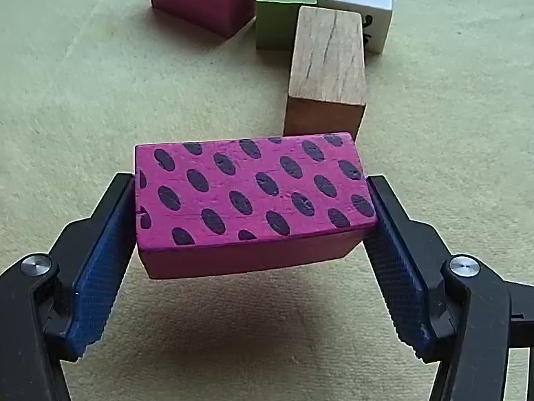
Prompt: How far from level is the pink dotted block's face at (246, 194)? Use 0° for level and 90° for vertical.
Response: 9 degrees

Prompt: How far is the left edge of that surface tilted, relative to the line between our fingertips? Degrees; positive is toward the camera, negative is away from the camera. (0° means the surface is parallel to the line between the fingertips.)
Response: 6

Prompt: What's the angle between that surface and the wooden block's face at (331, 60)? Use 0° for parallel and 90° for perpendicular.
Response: 9 degrees

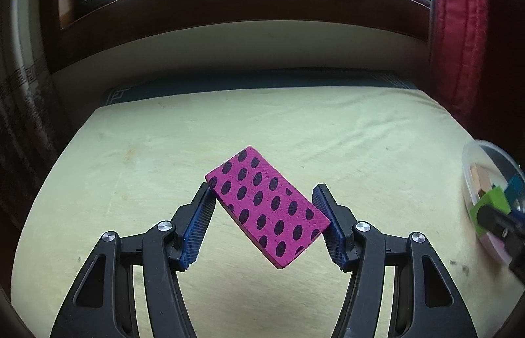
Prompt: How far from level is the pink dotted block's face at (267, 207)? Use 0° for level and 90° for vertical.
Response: 14 degrees

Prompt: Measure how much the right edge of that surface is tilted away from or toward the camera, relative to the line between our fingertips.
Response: 5 degrees toward the camera

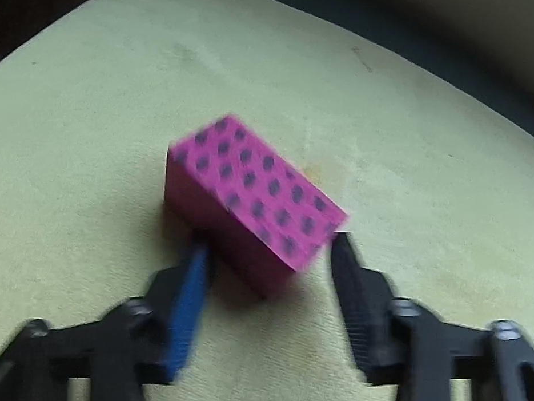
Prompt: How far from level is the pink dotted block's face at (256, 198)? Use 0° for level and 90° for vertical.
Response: 5 degrees

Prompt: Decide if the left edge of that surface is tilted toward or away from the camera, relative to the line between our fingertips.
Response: toward the camera

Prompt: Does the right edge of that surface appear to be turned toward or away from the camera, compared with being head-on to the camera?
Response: away from the camera

